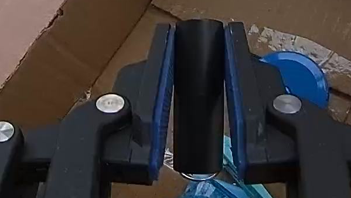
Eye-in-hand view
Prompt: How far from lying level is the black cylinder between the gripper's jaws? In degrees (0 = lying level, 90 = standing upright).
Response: 25 degrees

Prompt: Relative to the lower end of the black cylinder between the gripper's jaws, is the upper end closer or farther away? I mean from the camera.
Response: closer

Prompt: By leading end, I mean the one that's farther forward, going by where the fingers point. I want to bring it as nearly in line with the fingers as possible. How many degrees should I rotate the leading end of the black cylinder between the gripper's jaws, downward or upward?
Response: turn it 61 degrees downward

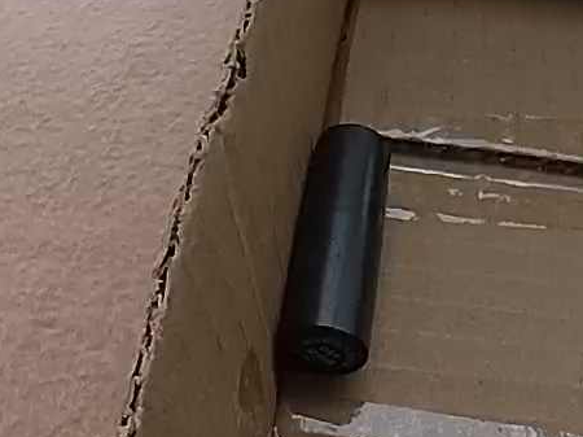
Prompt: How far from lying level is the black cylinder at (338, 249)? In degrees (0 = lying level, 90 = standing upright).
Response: 0 degrees

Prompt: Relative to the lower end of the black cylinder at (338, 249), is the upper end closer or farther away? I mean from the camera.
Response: farther away

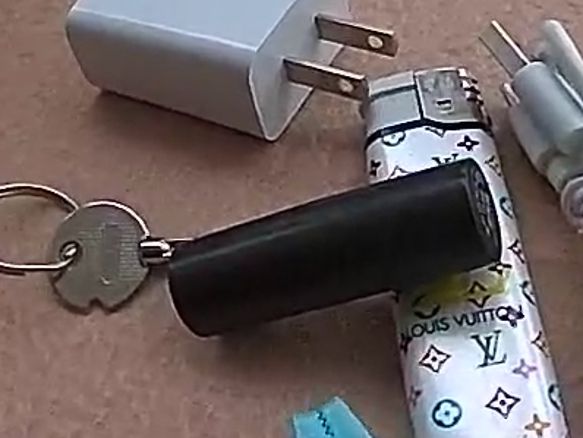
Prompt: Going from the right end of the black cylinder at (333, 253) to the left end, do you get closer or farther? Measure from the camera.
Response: farther

